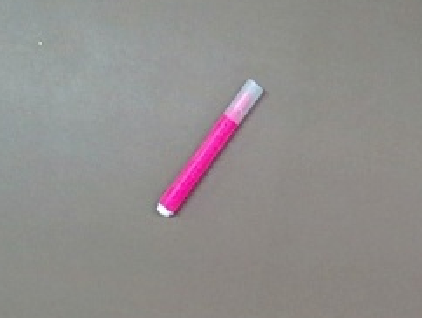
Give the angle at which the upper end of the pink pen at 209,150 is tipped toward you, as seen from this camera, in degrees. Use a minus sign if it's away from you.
0
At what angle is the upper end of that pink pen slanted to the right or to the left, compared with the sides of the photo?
to the right by 36°
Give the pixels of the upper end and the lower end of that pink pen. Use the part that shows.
256,83 and 162,215
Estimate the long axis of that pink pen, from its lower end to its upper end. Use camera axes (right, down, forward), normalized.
(0.59, -0.81, 0.00)
